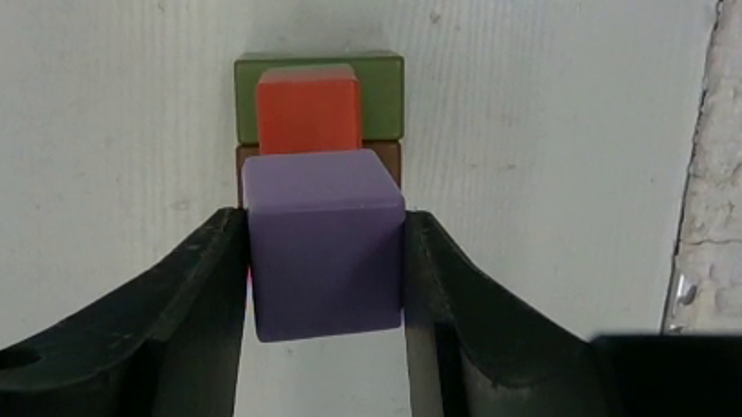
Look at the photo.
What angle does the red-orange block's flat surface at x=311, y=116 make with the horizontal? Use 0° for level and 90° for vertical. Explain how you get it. Normal (right, down, forward): [0.04, 0.25, -0.97]
Up: [0.07, 0.30, -0.95]
Result: 3°
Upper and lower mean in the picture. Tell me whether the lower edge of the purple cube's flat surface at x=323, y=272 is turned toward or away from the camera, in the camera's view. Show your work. Normal (right, down, forward): [0.13, 0.39, -0.91]
Result: away from the camera
